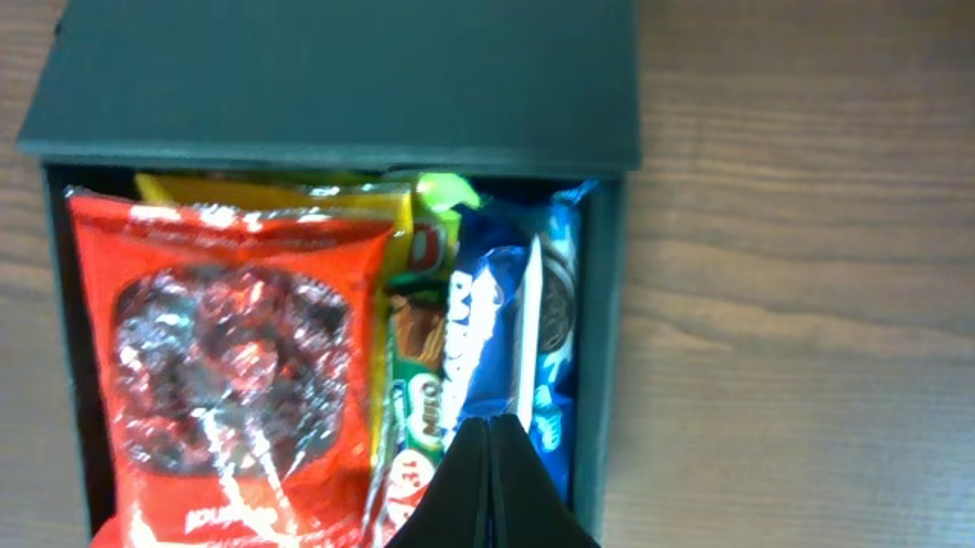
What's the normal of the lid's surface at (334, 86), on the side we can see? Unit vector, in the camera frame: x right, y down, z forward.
(-0.04, -0.34, -0.94)
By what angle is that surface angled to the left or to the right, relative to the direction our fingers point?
3 degrees left.
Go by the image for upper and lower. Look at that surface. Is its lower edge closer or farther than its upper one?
Closer.
